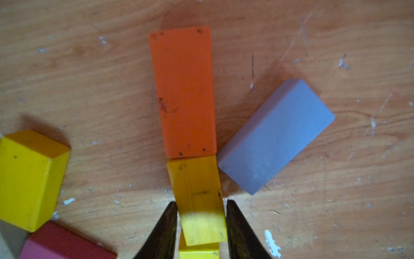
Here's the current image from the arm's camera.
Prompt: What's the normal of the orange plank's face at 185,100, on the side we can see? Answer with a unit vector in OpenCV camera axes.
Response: x=0.02, y=0.28, z=-0.96

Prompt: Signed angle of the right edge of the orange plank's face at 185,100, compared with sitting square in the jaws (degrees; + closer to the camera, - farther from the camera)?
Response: 0

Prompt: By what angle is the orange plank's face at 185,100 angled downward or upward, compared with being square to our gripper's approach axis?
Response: up by 11°

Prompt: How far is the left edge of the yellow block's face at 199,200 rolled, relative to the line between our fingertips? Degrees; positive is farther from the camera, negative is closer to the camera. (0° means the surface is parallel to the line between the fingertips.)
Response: 0

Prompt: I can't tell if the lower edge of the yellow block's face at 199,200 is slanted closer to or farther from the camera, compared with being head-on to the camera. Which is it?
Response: farther

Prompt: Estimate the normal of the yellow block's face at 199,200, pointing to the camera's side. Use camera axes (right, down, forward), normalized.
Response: x=0.03, y=0.26, z=-0.96

